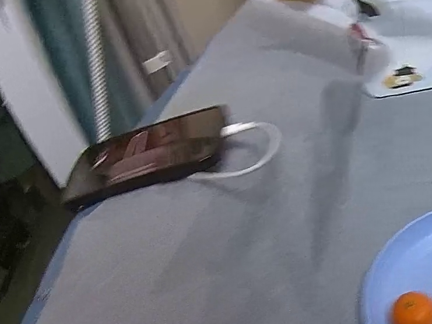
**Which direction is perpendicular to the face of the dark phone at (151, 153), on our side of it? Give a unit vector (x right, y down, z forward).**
x=-0.34, y=-0.75, z=-0.57

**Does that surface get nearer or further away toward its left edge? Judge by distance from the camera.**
further away

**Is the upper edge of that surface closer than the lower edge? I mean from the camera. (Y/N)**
N

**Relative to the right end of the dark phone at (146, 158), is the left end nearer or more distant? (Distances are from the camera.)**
more distant

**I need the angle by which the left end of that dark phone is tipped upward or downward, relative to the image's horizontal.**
20° down

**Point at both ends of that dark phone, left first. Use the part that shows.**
(59, 192) and (236, 129)

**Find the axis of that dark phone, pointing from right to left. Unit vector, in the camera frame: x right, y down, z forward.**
x=-0.95, y=0.25, z=0.21

